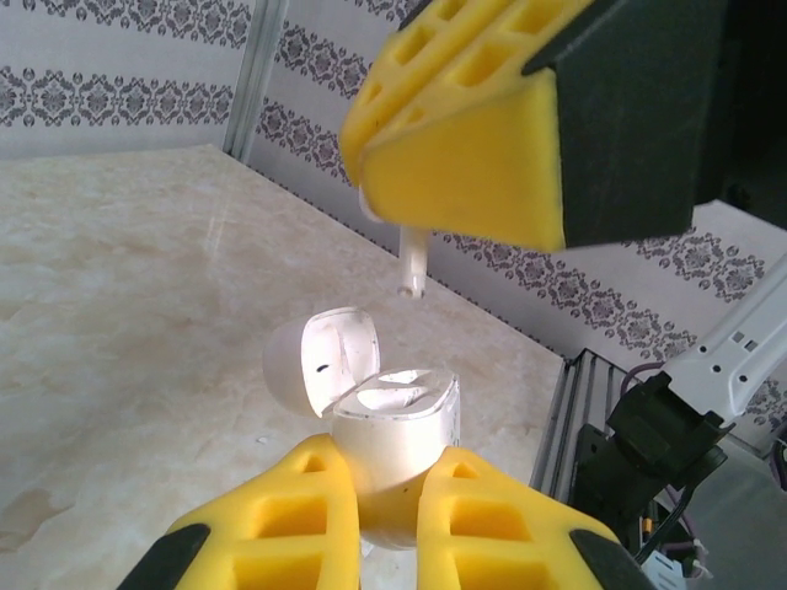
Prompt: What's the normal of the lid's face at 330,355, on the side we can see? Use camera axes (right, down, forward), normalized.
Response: x=0.93, y=-0.19, z=-0.33

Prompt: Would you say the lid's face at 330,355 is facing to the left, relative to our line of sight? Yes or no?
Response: No

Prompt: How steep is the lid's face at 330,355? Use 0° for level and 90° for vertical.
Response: 49°

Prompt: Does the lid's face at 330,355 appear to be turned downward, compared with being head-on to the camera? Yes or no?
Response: No

